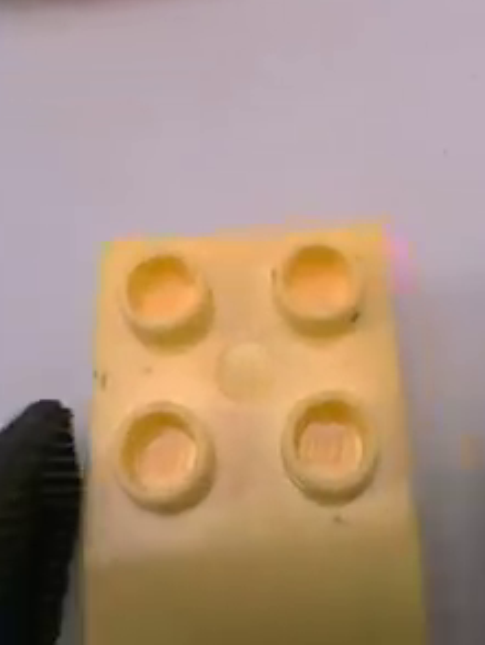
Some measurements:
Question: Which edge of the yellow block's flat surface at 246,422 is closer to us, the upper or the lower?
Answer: the lower edge

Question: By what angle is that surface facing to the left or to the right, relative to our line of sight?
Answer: to the left by 5°

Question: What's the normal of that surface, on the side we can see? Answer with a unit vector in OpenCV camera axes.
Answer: (-0.09, -0.30, -0.95)

